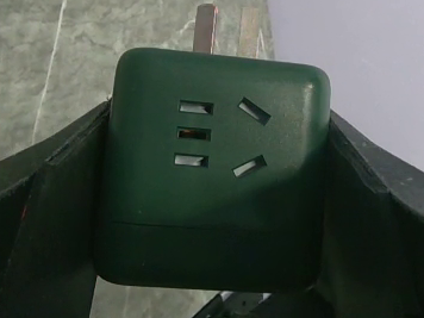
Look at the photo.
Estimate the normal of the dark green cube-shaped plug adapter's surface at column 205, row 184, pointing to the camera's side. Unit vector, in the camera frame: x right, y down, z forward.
(0.05, 0.07, -1.00)
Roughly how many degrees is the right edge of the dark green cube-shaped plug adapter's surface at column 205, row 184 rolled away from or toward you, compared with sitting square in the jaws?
Away from me by 7°
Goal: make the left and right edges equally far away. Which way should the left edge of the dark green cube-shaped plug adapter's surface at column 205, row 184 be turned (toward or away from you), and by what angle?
Turn it away from me by 2°
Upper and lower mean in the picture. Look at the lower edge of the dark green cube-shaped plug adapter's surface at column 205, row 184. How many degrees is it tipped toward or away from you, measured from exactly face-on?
Away from me by 7°
